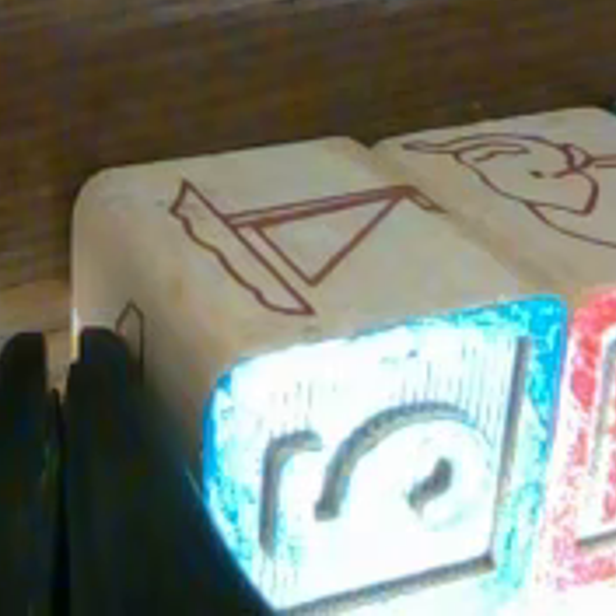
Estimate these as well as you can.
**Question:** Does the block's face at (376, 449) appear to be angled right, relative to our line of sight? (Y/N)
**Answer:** Y

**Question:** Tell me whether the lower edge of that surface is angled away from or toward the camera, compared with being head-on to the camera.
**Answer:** away from the camera

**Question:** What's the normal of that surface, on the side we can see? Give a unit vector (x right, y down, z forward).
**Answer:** [0.44, 0.46, -0.77]

